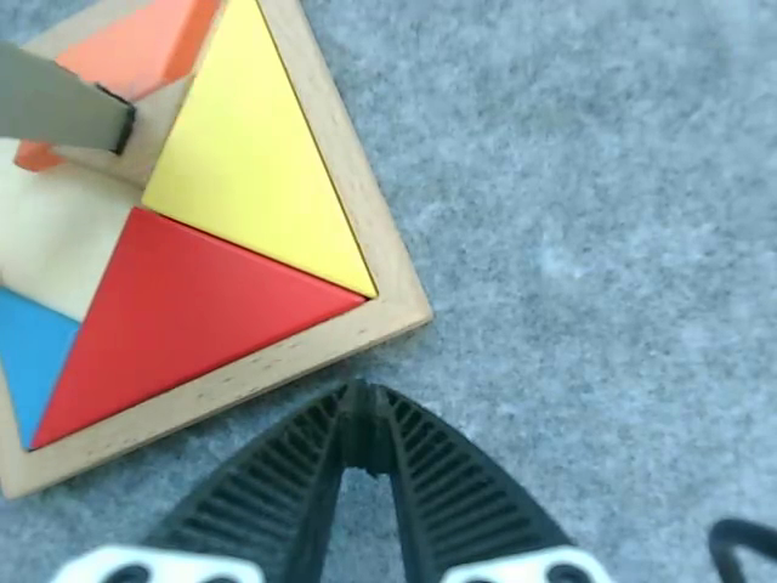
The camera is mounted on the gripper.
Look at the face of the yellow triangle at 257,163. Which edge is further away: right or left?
The left edge
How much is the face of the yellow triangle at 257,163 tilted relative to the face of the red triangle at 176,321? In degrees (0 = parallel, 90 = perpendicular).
1 deg
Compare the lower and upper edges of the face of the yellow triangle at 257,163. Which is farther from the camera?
The upper edge
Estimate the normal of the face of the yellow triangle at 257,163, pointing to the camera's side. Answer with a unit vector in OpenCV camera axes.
x=-0.16, y=-0.13, z=-0.98
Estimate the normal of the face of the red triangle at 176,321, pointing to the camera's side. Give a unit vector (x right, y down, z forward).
x=-0.17, y=-0.11, z=-0.98
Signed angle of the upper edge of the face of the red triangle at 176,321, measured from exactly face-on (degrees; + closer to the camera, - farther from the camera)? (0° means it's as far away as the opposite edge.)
-4
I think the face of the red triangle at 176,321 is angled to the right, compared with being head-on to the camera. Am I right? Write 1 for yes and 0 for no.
0
